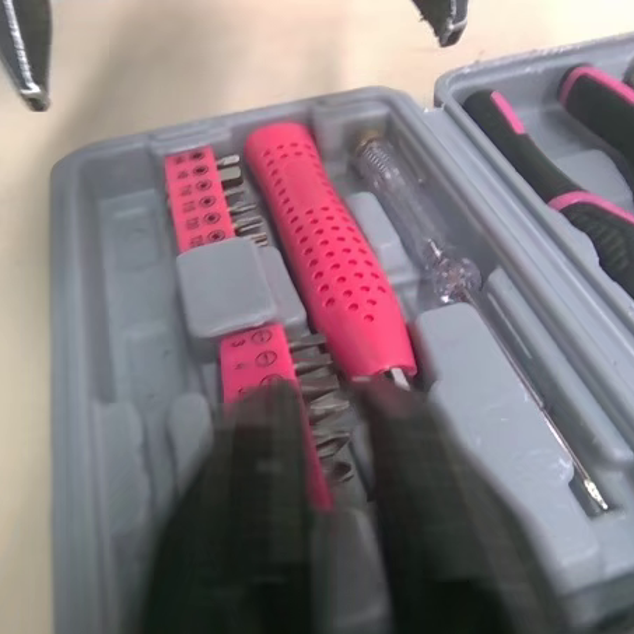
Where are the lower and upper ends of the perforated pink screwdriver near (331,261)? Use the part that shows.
(391,392) and (267,124)
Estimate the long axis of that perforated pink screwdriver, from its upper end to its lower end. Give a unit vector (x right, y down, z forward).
(0.30, 0.74, -0.60)
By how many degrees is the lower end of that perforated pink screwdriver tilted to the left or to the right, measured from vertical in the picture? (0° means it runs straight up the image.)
25 degrees to the right
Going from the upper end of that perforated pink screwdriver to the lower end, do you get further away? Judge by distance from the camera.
no
